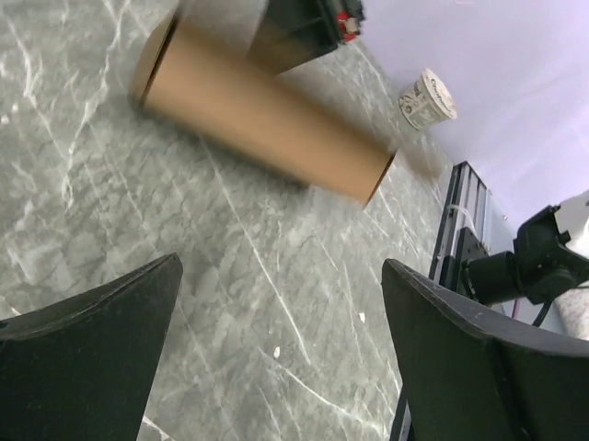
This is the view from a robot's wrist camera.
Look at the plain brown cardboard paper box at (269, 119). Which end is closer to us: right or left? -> left
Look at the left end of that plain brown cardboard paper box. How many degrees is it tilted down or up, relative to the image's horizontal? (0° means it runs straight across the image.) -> up by 28°
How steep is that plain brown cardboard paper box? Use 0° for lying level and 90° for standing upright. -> 4°
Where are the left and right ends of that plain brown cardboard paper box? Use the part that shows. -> (142, 51) and (381, 181)
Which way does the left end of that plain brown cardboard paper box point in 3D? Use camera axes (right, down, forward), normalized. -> (-0.82, -0.34, -0.46)
